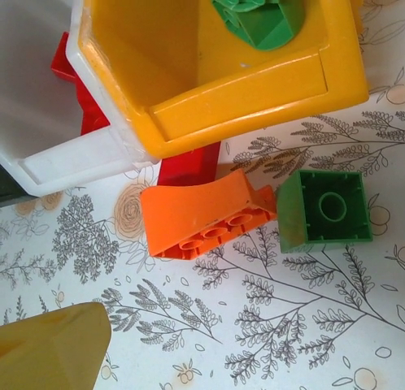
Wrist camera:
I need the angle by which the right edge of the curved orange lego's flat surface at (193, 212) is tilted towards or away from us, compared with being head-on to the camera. towards by 40 deg
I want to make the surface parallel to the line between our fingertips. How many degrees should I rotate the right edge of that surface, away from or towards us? turn it away from us by 27 deg
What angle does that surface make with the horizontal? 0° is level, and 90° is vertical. 0 deg
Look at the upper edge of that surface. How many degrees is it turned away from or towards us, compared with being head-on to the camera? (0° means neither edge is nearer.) away by 14 deg
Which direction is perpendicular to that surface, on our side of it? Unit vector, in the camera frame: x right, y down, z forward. [-0.61, -0.22, -0.76]
